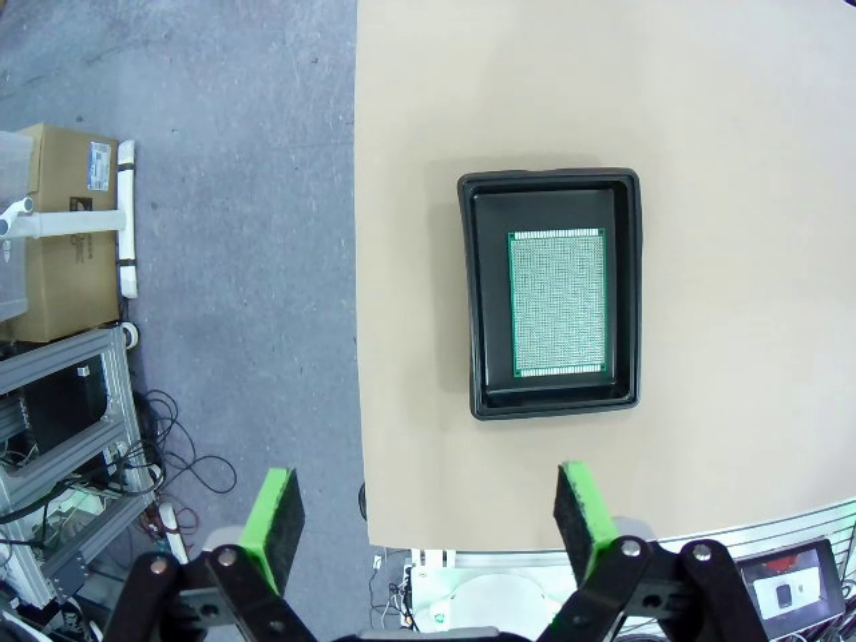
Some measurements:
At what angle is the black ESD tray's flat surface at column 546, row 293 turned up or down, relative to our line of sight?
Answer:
Down by 9°
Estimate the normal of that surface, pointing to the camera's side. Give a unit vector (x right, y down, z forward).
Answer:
[-0.06, 0.20, -0.98]
